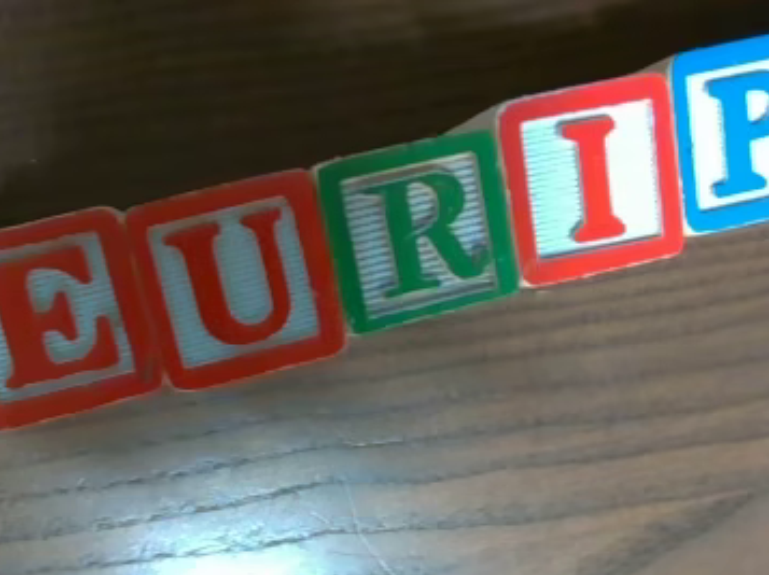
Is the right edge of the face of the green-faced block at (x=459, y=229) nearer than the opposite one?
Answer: No.
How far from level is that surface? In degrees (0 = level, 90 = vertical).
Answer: 1 degree.
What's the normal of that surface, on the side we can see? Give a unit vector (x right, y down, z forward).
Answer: (0.24, 0.05, -0.97)
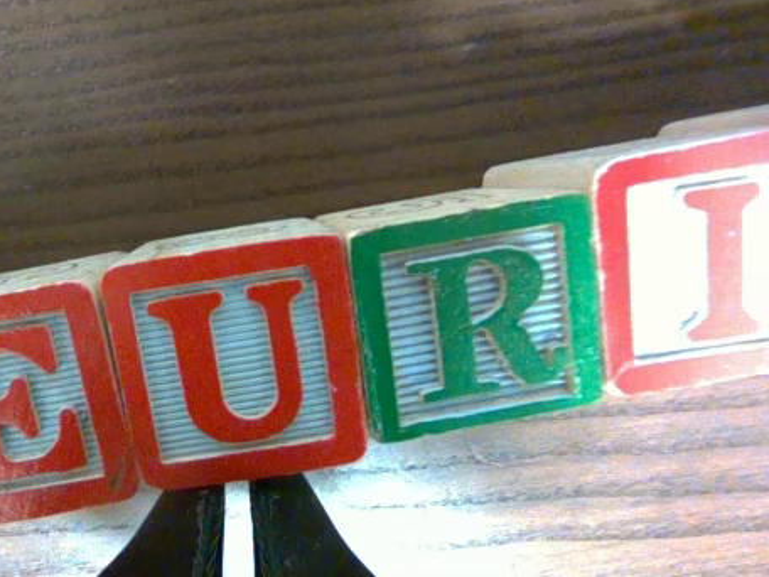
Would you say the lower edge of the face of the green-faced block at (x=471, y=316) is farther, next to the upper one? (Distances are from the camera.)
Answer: Yes.
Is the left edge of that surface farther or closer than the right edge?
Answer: Closer.
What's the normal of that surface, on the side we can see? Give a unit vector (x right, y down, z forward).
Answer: (0.27, 0.19, -0.95)
